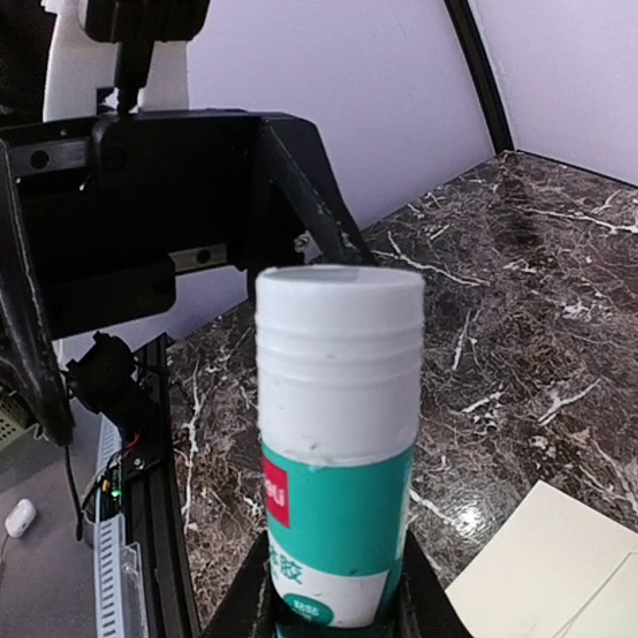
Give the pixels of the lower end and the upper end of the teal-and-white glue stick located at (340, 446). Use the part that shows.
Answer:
(333, 626) and (345, 266)
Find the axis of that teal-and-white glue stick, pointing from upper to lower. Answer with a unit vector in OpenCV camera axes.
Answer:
x=-0.02, y=0.98, z=0.21
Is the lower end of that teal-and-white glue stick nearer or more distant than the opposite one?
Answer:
more distant
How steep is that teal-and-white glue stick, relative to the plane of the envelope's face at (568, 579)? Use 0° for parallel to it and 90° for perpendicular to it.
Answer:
55°
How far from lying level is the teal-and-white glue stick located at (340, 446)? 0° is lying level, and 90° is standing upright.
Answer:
55°
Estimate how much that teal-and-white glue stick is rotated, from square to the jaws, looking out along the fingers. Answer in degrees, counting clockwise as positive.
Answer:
2
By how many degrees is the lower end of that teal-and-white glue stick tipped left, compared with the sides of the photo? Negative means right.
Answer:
2
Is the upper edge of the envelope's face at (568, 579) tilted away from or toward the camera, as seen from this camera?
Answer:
away
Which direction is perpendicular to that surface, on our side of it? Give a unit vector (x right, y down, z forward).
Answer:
x=-0.41, y=-0.73, z=-0.54
